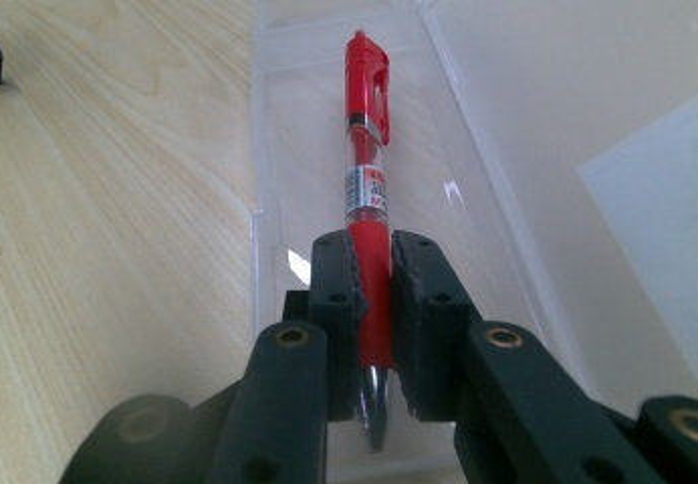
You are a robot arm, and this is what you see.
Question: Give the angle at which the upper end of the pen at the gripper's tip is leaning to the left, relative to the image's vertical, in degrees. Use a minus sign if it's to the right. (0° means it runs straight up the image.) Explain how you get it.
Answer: Ends: upper x=360, y=31; lower x=380, y=450
Result: 3

